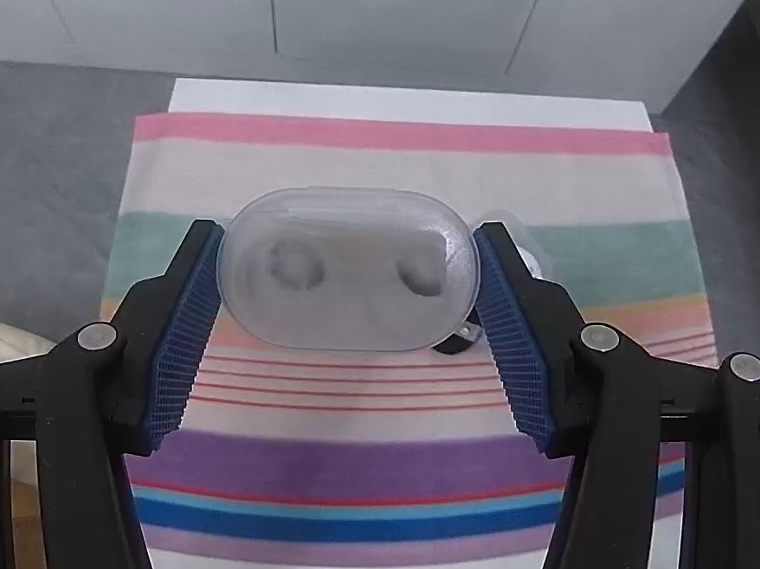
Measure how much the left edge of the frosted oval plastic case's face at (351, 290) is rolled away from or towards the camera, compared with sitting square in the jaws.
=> Away by 2°
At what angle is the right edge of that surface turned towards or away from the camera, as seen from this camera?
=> 0°
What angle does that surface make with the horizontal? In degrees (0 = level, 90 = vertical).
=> 35°
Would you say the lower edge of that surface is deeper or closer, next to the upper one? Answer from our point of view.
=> Deeper
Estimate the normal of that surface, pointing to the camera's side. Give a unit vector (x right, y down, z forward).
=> x=0.05, y=0.31, z=-0.95
